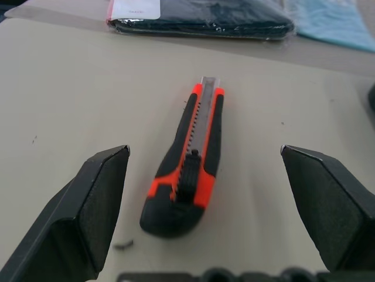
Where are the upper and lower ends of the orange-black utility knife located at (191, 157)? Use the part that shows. (216, 78) and (165, 238)
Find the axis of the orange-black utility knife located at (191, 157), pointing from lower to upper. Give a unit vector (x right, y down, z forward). (0.25, -0.72, 0.65)
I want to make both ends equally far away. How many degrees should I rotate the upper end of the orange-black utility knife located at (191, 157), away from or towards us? turn it 42° towards us
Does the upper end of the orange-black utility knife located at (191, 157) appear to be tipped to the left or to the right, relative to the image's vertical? right
